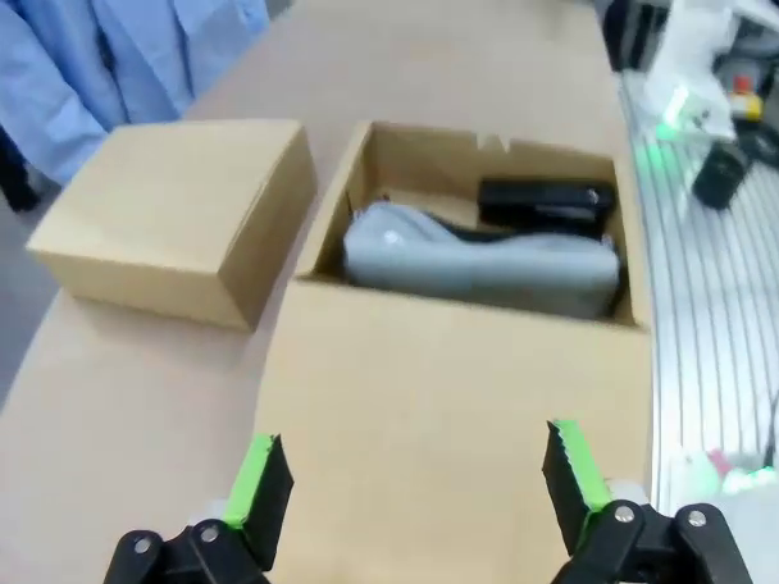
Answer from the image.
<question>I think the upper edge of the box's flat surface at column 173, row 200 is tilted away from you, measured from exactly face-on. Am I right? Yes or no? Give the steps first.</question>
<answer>Normal (right, down, forward): (-0.05, -0.55, -0.83)
Result: Yes</answer>
